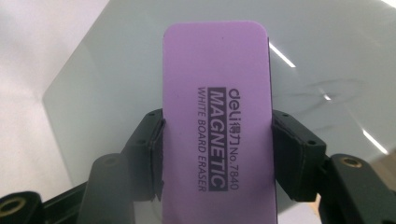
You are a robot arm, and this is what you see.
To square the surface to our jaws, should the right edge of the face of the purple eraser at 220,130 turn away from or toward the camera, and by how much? Turn it 5 deg away from the camera.
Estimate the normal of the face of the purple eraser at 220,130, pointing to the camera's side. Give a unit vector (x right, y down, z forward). [-0.08, -0.06, -1.00]
